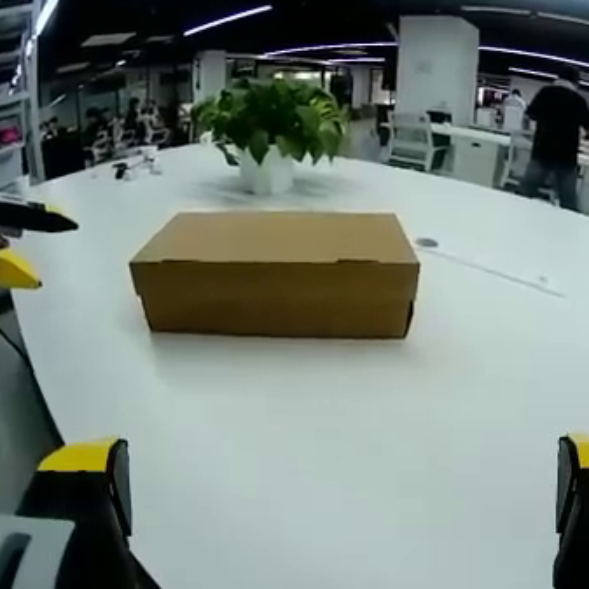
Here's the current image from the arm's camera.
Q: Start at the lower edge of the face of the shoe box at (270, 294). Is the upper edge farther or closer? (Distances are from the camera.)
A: Closer.
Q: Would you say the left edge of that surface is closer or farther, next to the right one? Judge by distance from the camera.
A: Farther.
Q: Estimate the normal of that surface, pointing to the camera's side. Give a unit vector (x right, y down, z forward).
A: x=-0.08, y=0.52, z=-0.85
